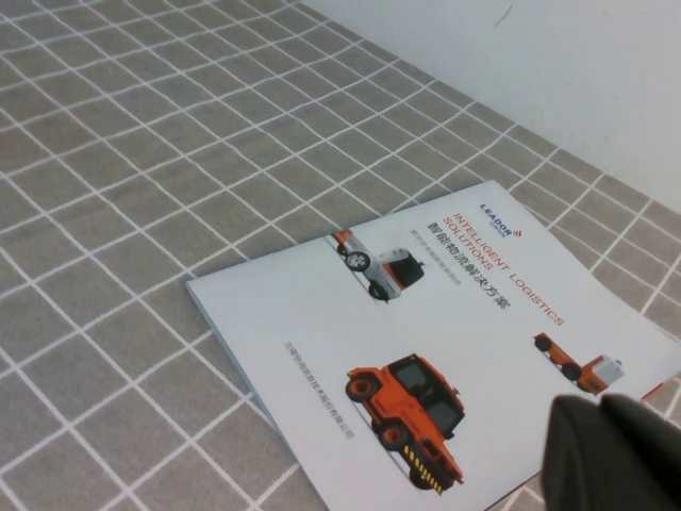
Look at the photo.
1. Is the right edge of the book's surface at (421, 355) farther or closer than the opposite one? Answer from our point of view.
Farther
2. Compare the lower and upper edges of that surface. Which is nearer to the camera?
Lower
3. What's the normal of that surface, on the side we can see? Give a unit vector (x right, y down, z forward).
x=0.23, y=-0.71, z=-0.67
